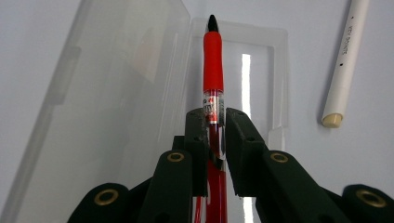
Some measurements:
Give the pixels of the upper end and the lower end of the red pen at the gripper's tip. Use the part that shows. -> 211,15 and 219,222
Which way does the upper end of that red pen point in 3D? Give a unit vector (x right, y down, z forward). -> x=-0.02, y=-0.97, z=0.23
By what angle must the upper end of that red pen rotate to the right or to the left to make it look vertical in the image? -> Turn it to the right by 2 degrees
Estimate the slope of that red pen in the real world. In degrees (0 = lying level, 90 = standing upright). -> 3 degrees
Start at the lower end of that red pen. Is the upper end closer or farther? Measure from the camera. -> Farther
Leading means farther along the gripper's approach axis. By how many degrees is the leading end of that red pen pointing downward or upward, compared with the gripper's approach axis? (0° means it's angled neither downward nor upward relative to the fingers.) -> Upward by 59 degrees
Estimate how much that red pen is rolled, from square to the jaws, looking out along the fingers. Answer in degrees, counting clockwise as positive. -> -1
